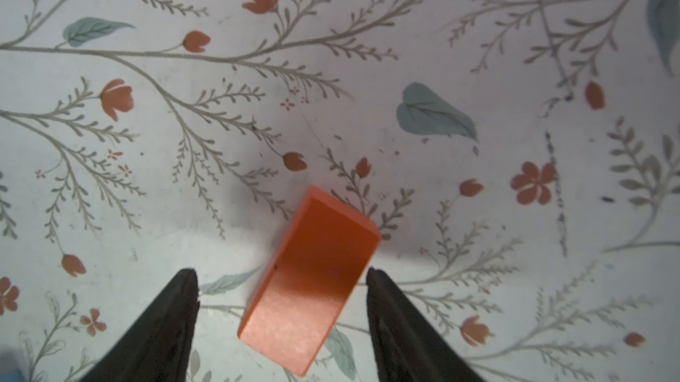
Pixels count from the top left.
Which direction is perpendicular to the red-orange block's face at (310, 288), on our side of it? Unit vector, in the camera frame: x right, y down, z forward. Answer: (0.12, 0.30, -0.95)
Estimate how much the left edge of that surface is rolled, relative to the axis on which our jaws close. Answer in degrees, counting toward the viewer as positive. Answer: -5
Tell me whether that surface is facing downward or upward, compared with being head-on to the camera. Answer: Down.
